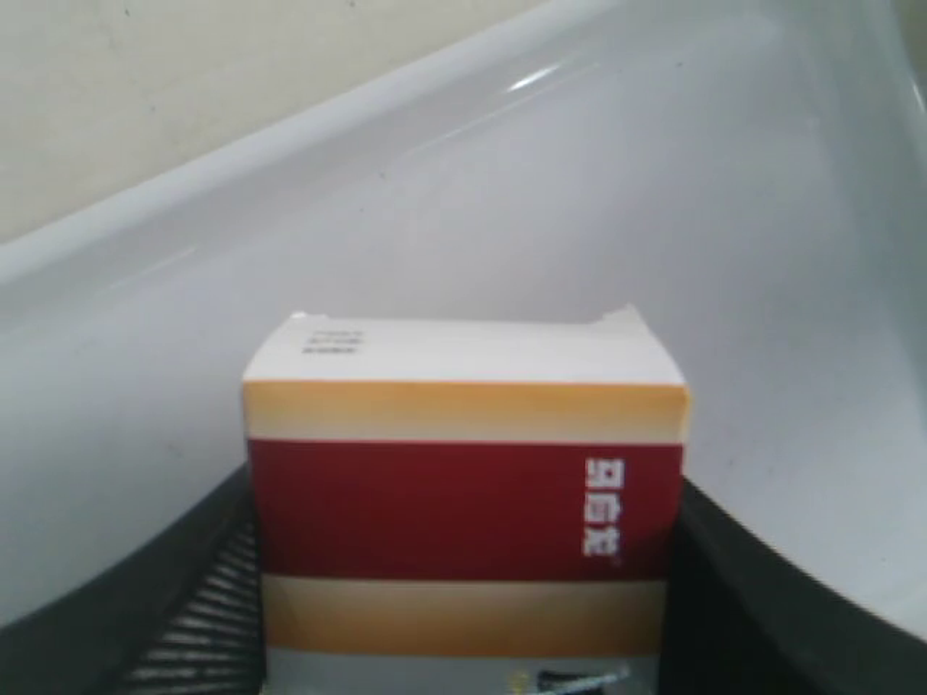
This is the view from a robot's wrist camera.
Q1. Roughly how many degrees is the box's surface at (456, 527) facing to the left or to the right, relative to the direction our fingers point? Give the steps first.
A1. Normal (right, down, forward): (0.00, 0.29, -0.96)
Fingers: (0.00, -0.39, 0.92)
Result: 0°

